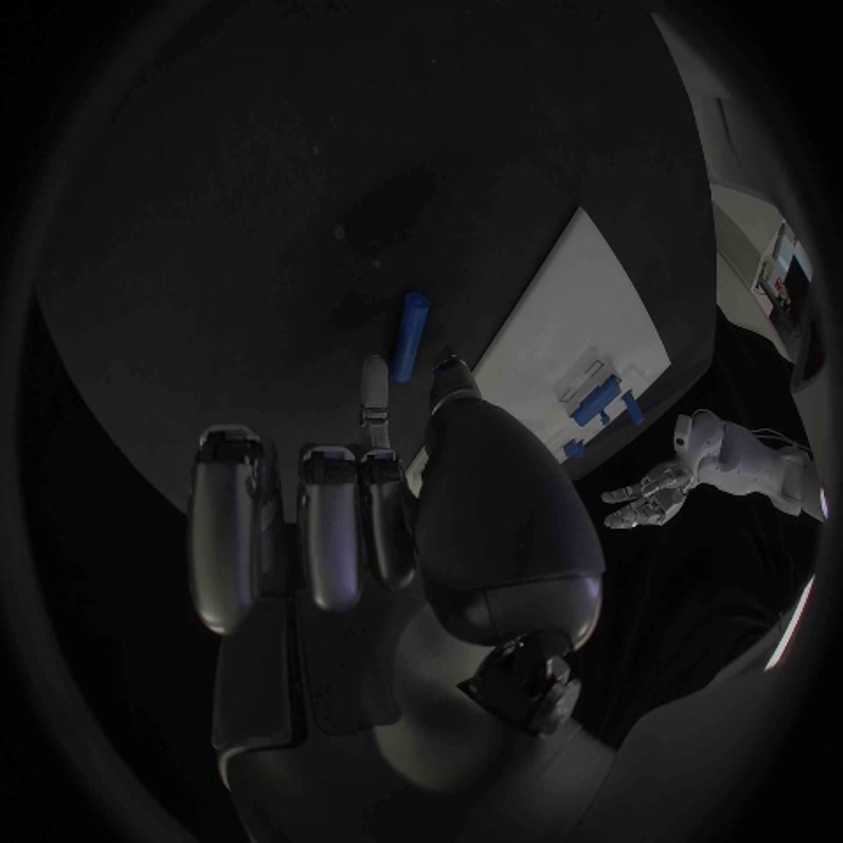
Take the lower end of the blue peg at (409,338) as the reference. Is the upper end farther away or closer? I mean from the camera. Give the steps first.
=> Ends: upper (419,293); lower (399,382)
Axis, lower to upper (right, down, forward): [0.26, -0.61, -0.75]
Result: closer
